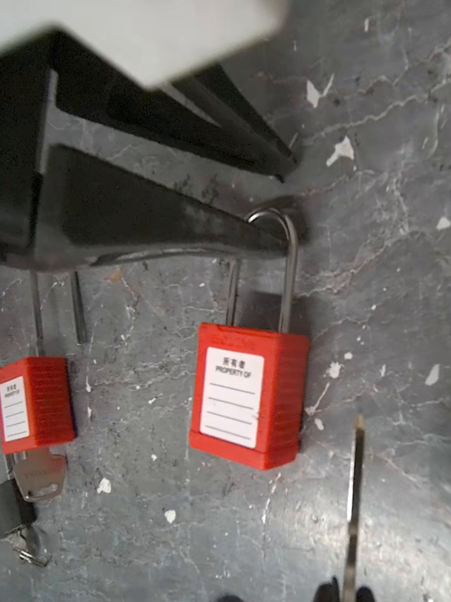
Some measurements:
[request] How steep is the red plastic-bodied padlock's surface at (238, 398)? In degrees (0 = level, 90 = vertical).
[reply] 2°
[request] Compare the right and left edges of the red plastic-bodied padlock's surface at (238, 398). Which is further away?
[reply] the left edge
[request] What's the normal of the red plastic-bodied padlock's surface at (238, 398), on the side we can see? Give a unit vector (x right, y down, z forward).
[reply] x=-0.68, y=-0.08, z=-0.73
